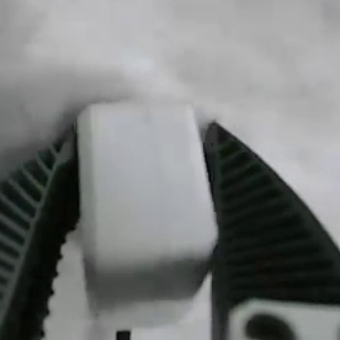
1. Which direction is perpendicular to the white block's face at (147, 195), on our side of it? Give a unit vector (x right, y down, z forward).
[0.06, -0.32, -0.95]
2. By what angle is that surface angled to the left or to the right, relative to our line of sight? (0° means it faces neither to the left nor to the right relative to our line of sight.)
to the right by 2°
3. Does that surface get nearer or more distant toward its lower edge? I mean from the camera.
nearer
